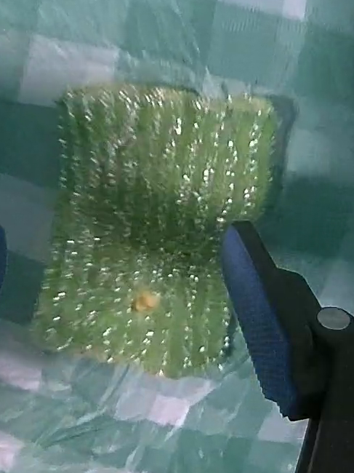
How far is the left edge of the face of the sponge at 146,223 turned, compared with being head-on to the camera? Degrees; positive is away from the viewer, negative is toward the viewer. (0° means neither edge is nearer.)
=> 5
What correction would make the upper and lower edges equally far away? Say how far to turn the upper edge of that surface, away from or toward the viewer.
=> Turn it away from the viewer by 4 deg
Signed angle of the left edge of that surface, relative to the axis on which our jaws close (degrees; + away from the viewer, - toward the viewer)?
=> 9
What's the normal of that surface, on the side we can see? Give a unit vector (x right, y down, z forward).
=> [-0.01, 0.09, -1.00]
